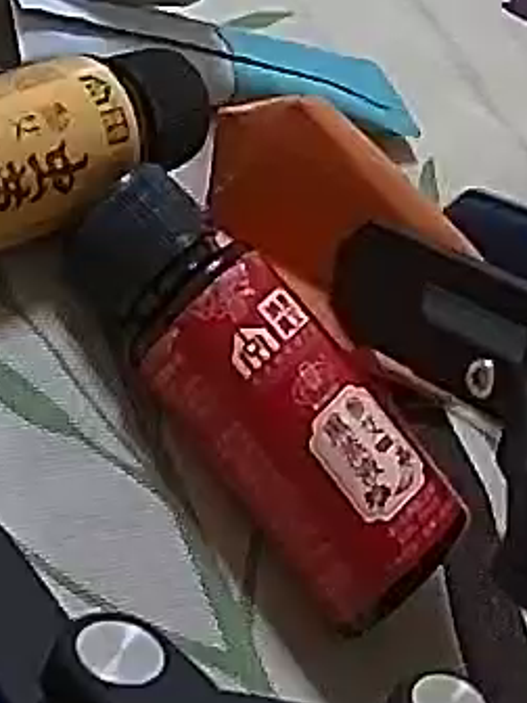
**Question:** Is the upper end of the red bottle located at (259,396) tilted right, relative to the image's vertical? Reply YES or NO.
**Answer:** NO

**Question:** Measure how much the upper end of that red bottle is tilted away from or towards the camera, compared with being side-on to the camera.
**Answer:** 5° away

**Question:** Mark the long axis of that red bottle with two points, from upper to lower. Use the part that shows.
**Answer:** (103,200) and (400,599)

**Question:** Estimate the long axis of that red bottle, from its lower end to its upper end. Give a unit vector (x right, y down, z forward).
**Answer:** [-0.65, -0.75, 0.10]

